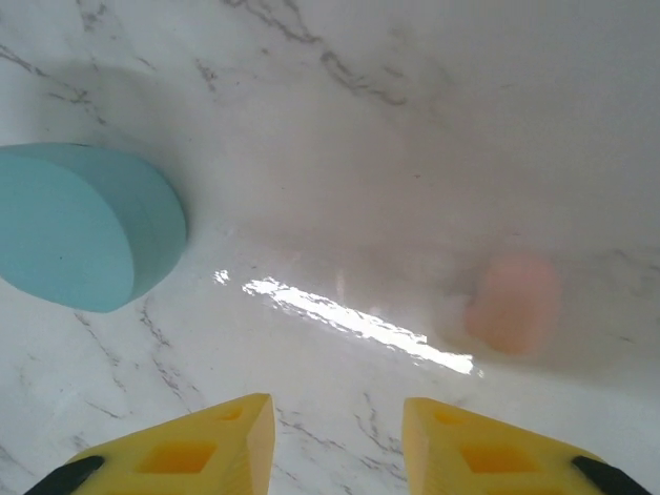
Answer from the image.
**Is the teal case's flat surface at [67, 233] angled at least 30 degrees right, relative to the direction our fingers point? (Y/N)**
N

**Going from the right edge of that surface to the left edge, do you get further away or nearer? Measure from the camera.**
Further away.

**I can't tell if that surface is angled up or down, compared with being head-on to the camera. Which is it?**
Down.

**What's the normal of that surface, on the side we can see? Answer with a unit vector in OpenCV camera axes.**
[-0.33, 0.38, -0.86]

